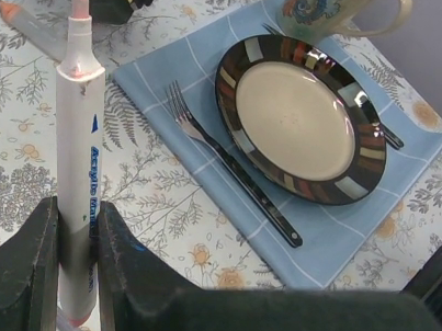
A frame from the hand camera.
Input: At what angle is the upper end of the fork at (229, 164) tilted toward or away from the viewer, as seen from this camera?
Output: 0 deg
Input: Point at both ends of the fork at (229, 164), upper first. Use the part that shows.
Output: (162, 92) and (302, 244)
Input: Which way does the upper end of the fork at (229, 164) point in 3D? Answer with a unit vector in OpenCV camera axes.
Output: (-0.66, -0.75, 0.01)
